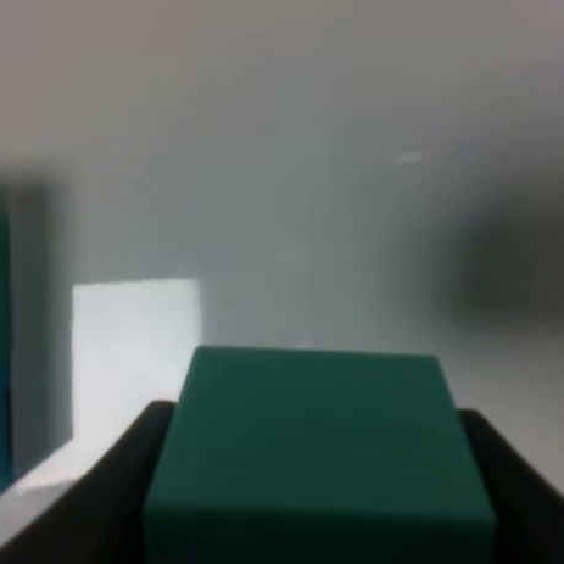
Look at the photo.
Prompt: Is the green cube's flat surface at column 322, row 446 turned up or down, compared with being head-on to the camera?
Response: Up.

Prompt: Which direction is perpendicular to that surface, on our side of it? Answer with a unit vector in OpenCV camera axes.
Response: x=0.04, y=-0.93, z=-0.36

